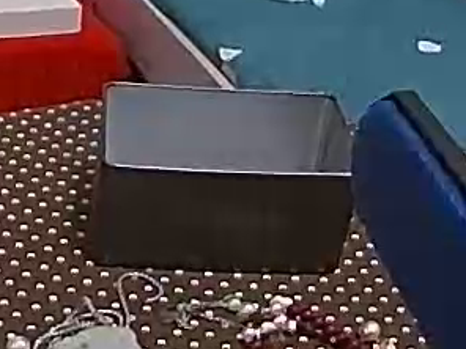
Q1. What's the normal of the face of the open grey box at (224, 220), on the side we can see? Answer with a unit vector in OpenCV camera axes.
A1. [0.11, 0.55, -0.83]

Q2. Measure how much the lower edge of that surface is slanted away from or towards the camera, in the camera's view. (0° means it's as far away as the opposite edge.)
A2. Away by 36 degrees.

